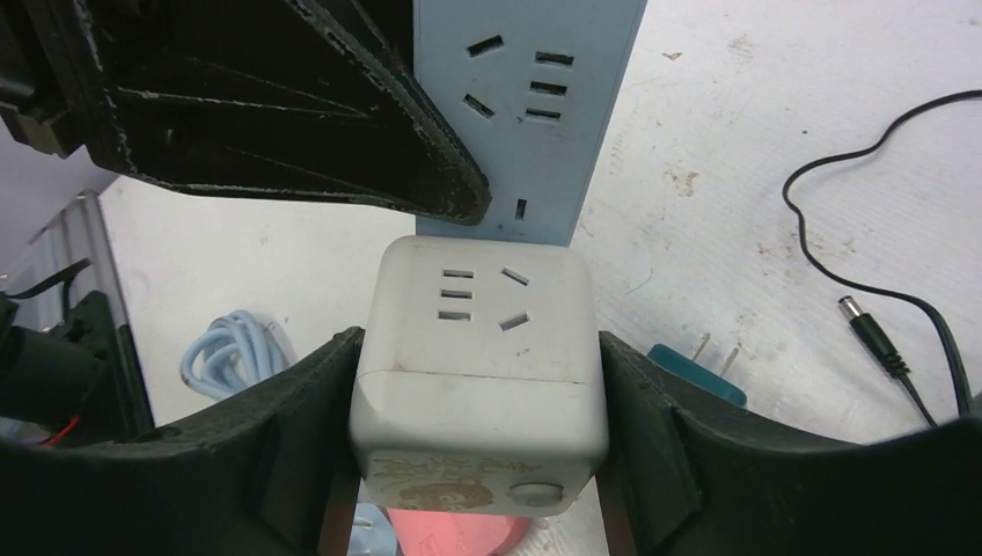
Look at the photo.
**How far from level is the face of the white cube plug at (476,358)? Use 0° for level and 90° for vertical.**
30 degrees.

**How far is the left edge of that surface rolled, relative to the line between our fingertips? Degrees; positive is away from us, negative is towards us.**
-4

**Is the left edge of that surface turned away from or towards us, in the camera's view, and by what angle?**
4 degrees towards.

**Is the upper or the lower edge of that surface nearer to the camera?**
Lower.

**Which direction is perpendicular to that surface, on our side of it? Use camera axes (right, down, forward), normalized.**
[0.08, -0.63, -0.77]

